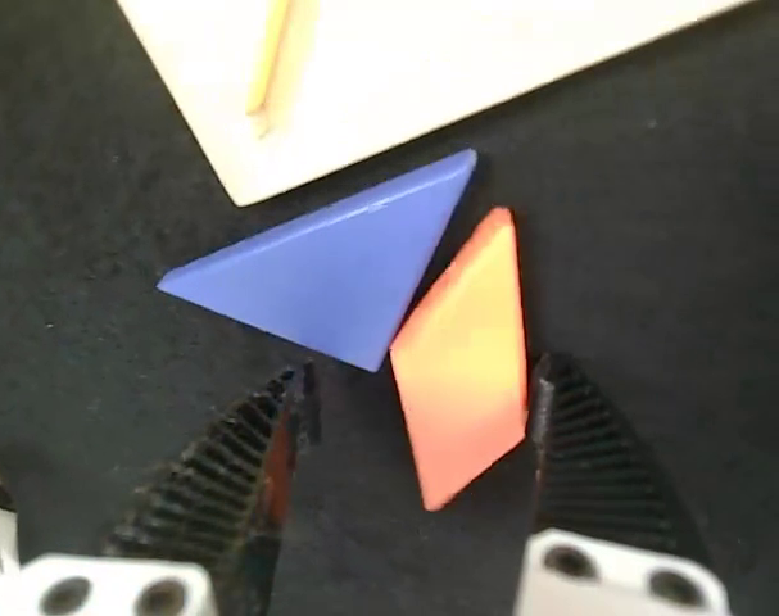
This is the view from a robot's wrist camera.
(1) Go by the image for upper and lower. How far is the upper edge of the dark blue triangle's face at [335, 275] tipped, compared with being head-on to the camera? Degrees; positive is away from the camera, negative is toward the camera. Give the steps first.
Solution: Normal (right, down, forward): (-0.13, 0.48, -0.87)
Result: -26
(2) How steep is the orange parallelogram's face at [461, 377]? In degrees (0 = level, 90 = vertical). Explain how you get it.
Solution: Normal (right, down, forward): (-0.06, 0.50, -0.87)
Up: (-0.12, 0.51, -0.85)
Result: 4°
